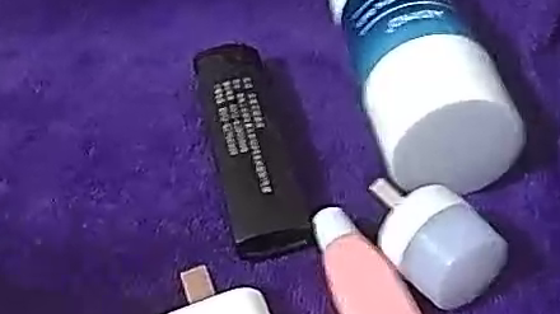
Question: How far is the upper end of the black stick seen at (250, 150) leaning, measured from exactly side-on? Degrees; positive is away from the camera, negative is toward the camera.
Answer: 44

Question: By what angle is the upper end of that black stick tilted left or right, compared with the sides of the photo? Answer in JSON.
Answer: {"direction": "left", "degrees": 16}

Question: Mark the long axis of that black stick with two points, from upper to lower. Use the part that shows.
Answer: (220, 45) and (280, 255)

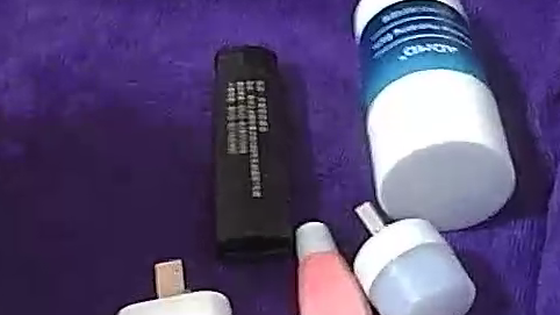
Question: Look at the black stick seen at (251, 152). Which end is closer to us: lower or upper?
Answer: The lower end

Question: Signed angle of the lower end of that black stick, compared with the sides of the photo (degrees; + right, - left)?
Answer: 2

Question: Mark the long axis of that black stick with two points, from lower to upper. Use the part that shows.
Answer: (255, 259) and (248, 45)

